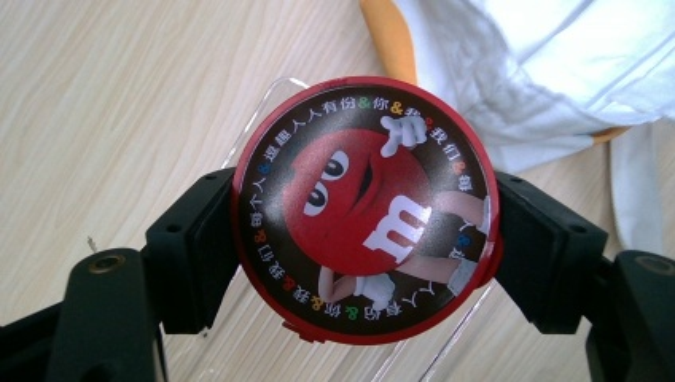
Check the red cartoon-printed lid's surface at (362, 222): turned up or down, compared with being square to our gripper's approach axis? up
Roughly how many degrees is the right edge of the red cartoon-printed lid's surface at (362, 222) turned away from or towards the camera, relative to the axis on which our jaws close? 7° towards the camera
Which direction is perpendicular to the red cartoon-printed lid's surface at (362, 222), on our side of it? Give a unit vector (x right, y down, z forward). x=-0.12, y=-0.01, z=-0.99
